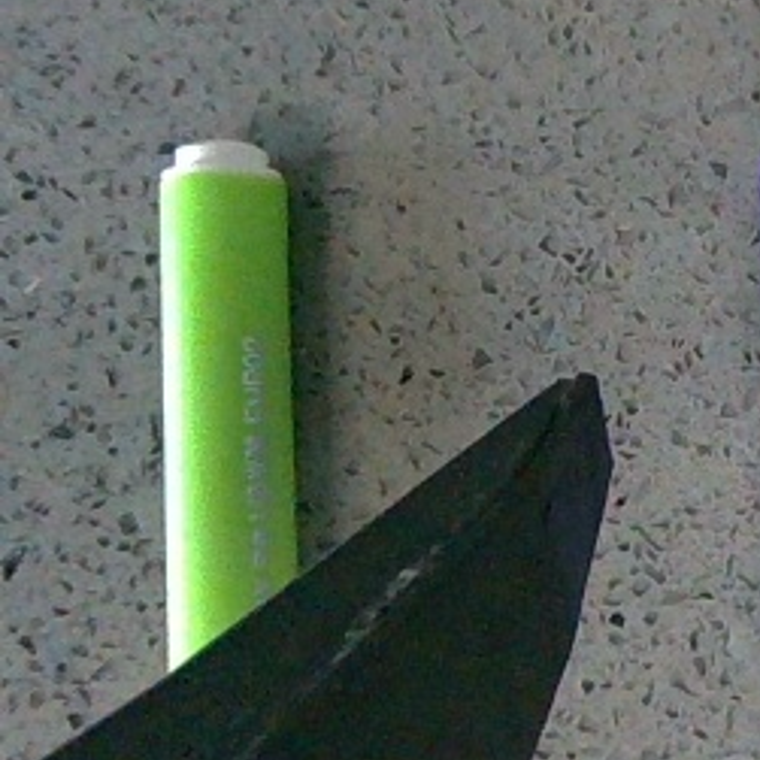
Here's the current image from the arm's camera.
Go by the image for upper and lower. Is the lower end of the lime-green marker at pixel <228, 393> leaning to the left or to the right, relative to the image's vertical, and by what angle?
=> 2 deg to the right
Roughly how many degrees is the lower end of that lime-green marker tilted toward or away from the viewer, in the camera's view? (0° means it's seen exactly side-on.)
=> 6 deg toward the viewer
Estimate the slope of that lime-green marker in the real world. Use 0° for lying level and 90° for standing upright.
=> 1 deg
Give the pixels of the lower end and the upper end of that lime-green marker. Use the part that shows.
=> <237, 655> and <221, 143>
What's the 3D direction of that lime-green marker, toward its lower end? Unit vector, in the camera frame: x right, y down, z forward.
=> x=0.08, y=0.99, z=-0.10
